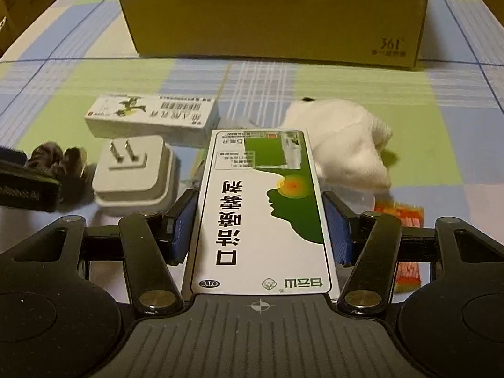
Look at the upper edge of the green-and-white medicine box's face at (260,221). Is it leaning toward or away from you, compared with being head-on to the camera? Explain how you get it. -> Normal (right, down, forward): [-0.04, -0.74, -0.67]
Result: Away from me
